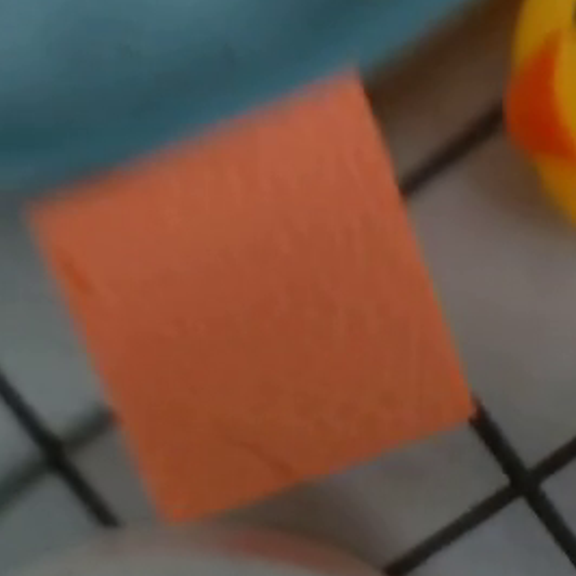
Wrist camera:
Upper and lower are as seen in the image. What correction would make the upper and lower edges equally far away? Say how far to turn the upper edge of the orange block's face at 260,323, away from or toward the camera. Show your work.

Normal (right, down, forward): x=0.00, y=0.09, z=-1.00
Result: turn it 7° away from the camera

